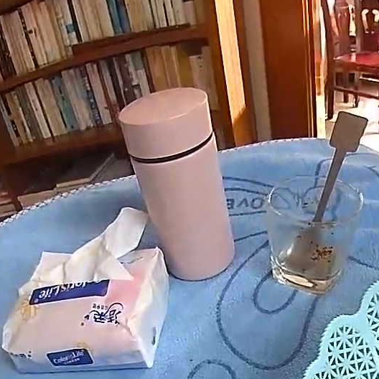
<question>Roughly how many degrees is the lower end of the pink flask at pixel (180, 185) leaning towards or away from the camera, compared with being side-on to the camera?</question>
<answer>Away by 35 deg.</answer>
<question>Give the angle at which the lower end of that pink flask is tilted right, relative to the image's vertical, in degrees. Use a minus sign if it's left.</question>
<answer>12</answer>
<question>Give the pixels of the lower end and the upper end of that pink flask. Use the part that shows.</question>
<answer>(202, 280) and (162, 90)</answer>
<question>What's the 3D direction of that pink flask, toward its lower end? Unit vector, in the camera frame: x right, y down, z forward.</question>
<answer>[0.17, 0.81, 0.55]</answer>
